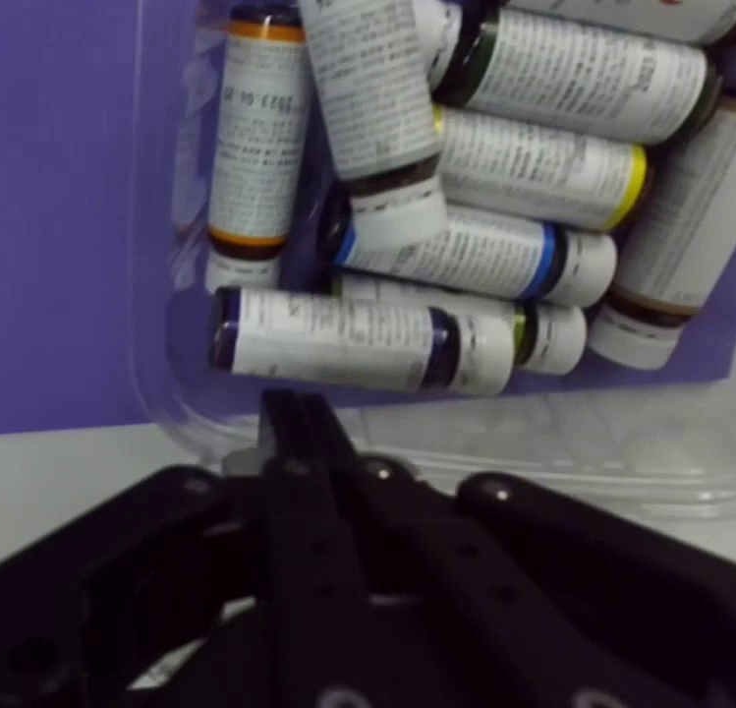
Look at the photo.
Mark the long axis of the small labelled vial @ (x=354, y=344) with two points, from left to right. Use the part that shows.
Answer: (x=212, y=325) and (x=512, y=366)
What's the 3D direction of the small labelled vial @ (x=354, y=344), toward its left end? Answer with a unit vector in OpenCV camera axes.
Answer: x=-0.92, y=-0.13, z=-0.38
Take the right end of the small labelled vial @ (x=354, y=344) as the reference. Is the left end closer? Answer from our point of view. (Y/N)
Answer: Y
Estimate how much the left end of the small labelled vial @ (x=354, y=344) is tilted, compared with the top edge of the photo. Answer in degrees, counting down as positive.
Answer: -8
